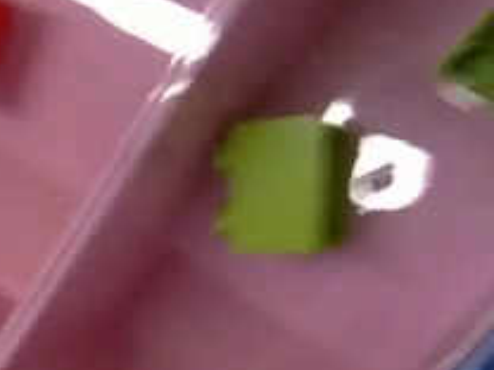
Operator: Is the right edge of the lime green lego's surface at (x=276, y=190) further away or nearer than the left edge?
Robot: Nearer
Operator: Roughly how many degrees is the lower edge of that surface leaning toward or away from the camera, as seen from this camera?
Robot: 1° toward the camera
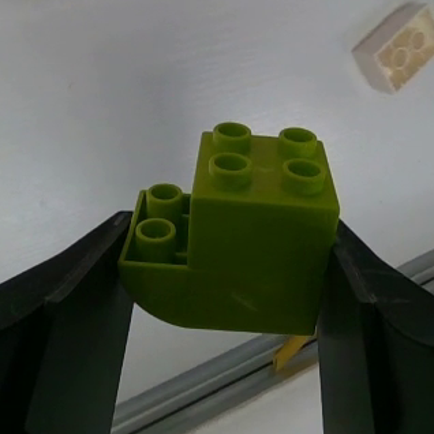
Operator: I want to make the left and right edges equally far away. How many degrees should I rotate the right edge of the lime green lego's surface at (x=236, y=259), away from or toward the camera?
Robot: Turn it 1° away from the camera
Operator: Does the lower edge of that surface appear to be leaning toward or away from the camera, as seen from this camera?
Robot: Away from the camera
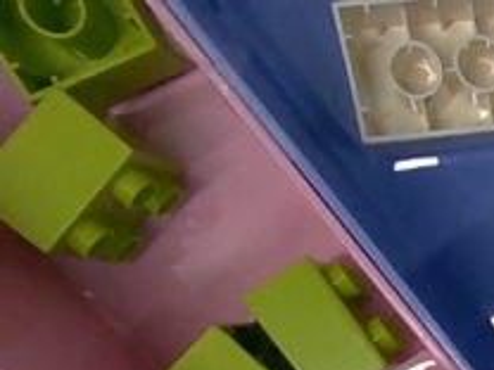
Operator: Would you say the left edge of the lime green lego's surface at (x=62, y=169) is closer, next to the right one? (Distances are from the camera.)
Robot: No
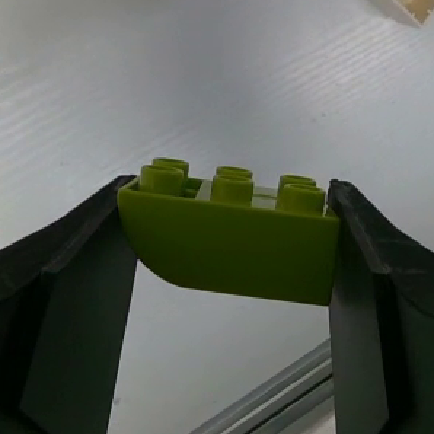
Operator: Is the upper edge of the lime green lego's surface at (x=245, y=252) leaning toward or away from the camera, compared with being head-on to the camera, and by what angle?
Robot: 35° toward the camera
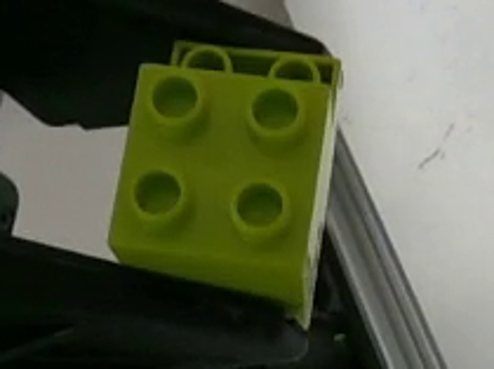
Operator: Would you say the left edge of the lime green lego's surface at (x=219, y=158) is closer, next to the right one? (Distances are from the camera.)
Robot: No
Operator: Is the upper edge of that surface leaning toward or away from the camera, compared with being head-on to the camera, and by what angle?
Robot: 23° away from the camera
